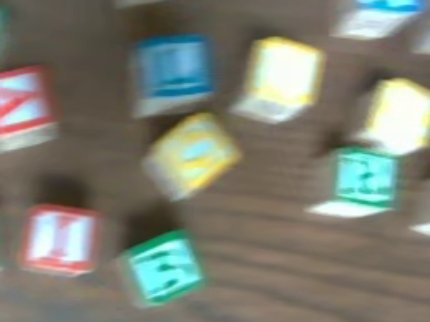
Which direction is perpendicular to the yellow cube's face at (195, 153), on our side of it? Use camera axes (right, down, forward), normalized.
[0.28, -0.23, -0.93]

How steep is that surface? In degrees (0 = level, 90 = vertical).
1°

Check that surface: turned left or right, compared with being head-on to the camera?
right

